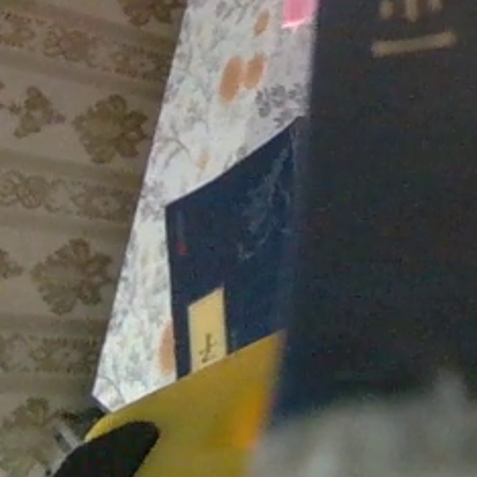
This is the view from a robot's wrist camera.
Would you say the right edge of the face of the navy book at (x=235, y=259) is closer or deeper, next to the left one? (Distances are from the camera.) Closer
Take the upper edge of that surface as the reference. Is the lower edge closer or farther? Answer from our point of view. Closer
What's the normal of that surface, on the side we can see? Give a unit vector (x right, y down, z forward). x=-0.76, y=-0.23, z=-0.61
